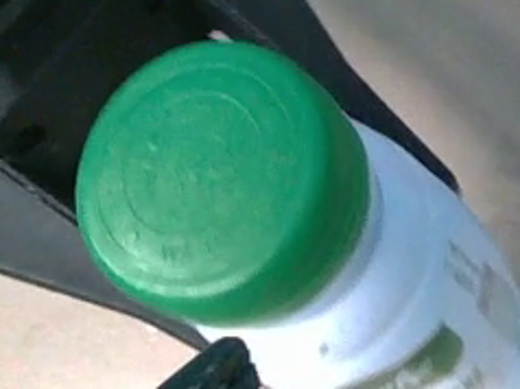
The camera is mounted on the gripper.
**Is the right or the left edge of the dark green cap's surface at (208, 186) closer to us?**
the right edge

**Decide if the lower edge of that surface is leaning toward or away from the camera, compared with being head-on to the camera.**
toward the camera

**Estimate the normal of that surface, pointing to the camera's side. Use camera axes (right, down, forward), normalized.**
x=-0.36, y=-0.20, z=-0.91

